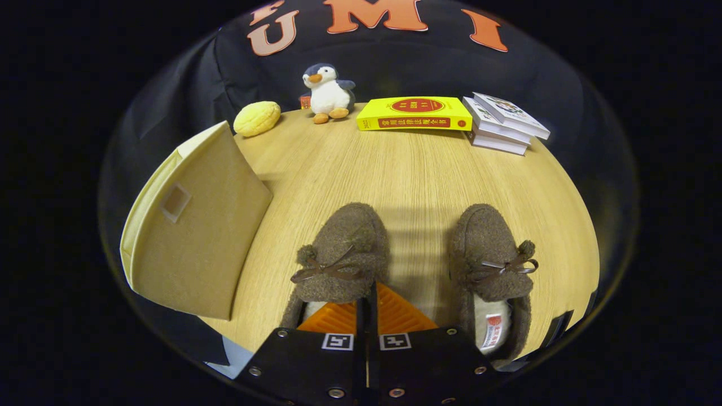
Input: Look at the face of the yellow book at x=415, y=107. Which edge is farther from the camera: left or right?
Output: The left edge
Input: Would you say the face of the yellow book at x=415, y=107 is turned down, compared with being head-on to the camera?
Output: Nope
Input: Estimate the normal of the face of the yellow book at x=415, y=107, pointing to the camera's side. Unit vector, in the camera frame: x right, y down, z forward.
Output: (-0.25, -0.60, -0.76)
